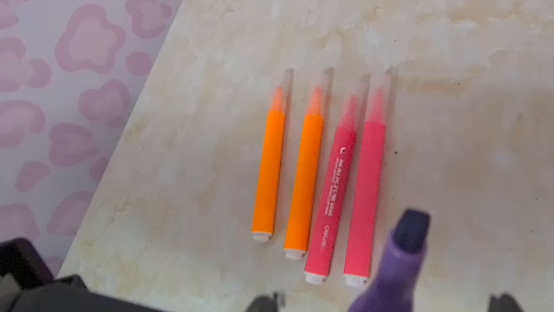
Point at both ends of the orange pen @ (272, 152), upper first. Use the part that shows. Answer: (283, 68) and (259, 241)
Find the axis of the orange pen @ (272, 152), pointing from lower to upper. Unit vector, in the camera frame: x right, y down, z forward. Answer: x=0.11, y=-0.92, z=0.37
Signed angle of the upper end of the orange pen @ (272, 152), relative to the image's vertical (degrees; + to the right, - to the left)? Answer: 8
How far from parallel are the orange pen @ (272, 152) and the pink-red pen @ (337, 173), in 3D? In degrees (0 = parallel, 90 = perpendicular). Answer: 14 degrees
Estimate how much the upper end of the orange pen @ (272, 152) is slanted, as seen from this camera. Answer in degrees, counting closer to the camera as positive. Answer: -23
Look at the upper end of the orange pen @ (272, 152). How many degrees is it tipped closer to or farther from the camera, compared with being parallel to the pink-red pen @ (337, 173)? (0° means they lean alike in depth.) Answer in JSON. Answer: {"direction": "farther", "degrees": 11}
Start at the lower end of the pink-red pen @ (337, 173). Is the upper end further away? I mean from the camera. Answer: yep
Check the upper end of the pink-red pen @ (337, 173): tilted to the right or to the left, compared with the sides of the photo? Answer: right
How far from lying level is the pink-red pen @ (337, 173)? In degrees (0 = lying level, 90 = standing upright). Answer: 1 degree
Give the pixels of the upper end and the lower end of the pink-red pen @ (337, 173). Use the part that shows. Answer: (359, 74) and (314, 283)
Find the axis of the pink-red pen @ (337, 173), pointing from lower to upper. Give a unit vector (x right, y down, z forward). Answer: x=0.26, y=-0.95, z=0.18
